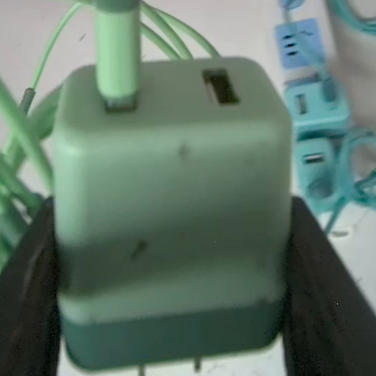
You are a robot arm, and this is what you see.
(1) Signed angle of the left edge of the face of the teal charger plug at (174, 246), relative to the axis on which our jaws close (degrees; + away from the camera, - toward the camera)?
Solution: -4
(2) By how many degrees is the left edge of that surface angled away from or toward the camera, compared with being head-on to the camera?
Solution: Toward by 6°
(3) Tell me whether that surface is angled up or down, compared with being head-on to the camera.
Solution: Down
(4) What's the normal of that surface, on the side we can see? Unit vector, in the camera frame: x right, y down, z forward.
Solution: [0.11, 0.58, -0.81]
